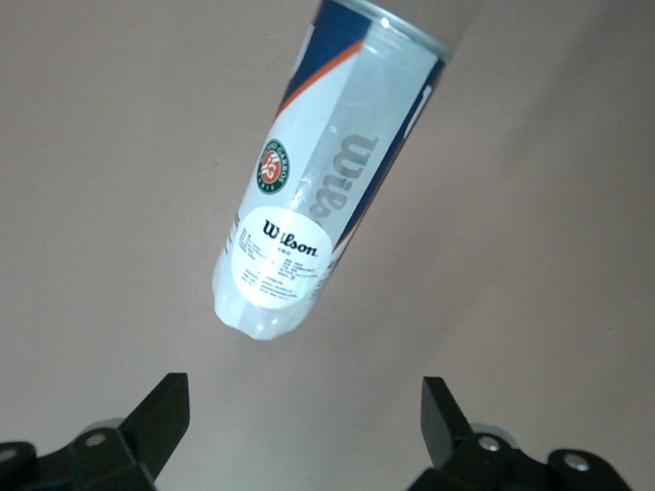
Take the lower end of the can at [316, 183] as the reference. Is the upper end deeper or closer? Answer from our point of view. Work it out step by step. Ends: upper [398, 17]; lower [243, 333]
Axis, lower to upper (right, down, forward): [0.44, -0.80, -0.42]
Result: closer
